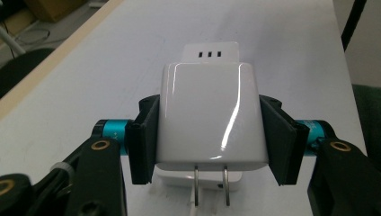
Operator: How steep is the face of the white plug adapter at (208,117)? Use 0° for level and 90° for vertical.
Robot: 19 degrees.
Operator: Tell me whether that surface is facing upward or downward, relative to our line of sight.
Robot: Upward.
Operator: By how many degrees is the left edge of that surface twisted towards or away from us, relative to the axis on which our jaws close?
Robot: 6 degrees away from us.
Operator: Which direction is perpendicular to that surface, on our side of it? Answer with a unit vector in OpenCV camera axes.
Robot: [-0.11, -0.33, -0.94]
